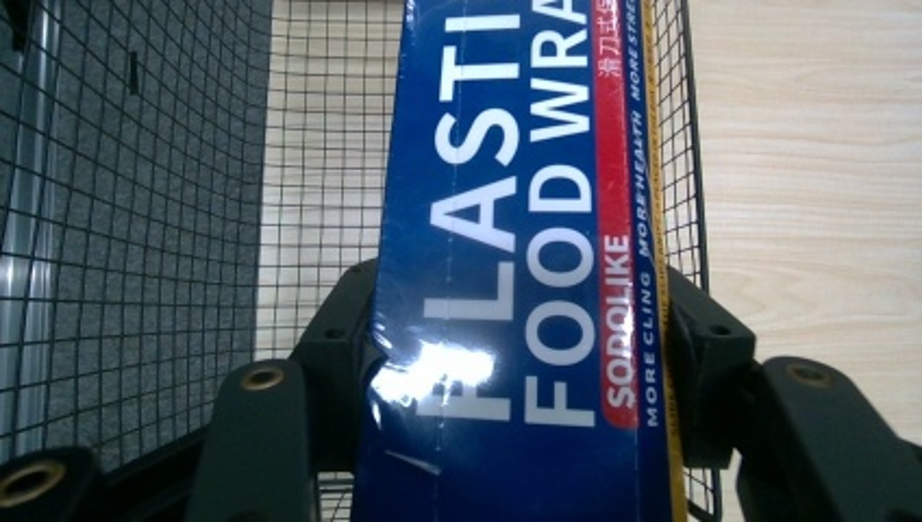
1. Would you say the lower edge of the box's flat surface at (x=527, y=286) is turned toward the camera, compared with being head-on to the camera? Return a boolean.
True
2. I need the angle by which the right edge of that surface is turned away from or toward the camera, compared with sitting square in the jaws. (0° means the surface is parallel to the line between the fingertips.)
7 deg toward the camera
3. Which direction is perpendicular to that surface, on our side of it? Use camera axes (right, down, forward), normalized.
(-0.12, -0.26, -0.96)
